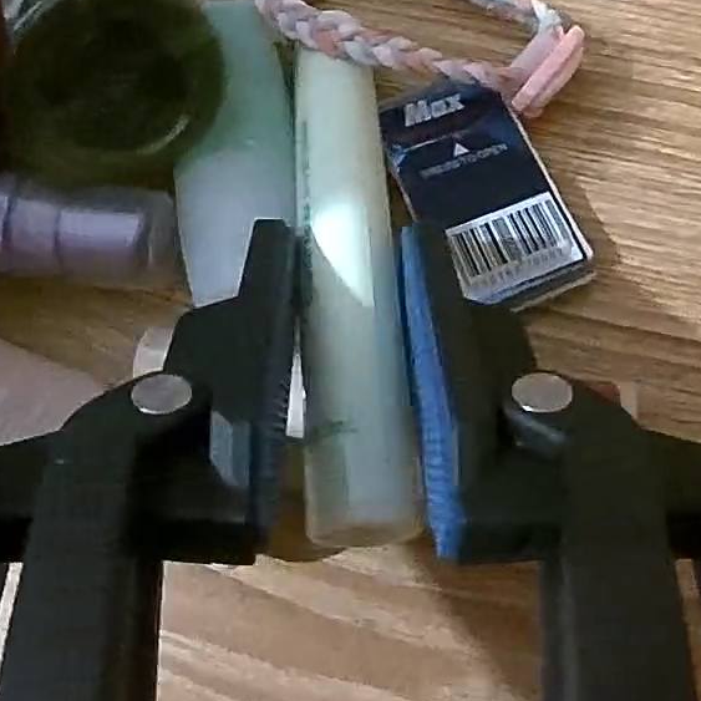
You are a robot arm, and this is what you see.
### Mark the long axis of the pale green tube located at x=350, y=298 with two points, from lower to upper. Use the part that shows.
x=367, y=545 and x=333, y=48

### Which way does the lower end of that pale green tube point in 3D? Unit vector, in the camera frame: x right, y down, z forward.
[0.06, 0.89, -0.45]

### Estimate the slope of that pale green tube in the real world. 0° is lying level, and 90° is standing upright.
10 degrees.

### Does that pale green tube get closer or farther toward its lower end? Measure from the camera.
Closer.

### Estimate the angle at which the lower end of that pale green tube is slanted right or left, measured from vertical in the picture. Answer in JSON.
{"direction": "right", "degrees": 4}

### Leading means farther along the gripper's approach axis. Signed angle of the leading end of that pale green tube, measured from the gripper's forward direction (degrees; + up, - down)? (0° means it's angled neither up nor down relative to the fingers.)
26

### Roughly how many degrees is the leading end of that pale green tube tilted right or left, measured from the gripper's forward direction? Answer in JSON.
{"direction": "left", "degrees": 3}

